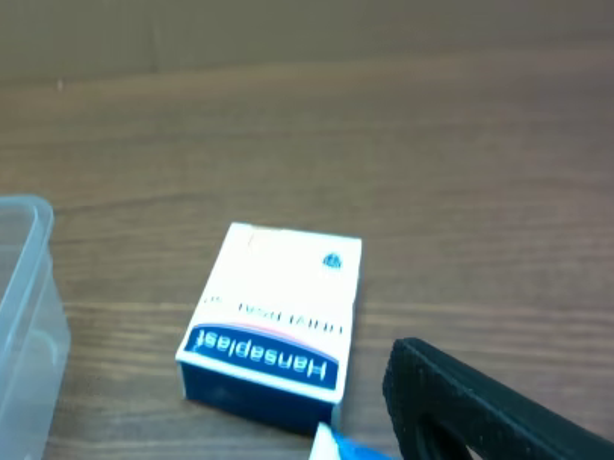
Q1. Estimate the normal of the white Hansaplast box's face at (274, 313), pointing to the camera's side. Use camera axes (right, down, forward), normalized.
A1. [0.05, -0.75, -0.66]

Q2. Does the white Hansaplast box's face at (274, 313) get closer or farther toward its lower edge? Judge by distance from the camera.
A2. Closer.

